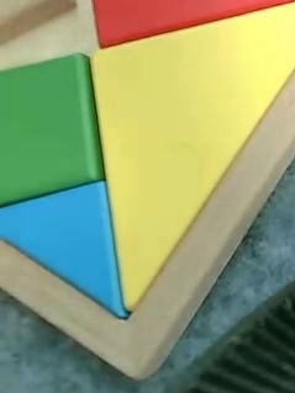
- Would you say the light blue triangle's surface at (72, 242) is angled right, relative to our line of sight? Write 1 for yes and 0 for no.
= 0
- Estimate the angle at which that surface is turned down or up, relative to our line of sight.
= 6° up
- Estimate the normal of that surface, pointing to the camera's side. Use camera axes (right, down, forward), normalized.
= [-0.45, -0.15, -0.88]
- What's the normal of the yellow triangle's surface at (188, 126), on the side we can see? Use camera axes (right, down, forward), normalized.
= [-0.43, -0.16, -0.89]
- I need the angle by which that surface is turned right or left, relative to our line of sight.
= 23° left
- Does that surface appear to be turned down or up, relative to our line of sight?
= Up
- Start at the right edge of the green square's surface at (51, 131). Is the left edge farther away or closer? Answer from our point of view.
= Farther away
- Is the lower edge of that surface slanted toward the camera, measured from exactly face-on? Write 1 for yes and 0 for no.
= 1
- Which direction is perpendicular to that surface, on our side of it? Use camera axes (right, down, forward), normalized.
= [-0.44, -0.17, -0.88]
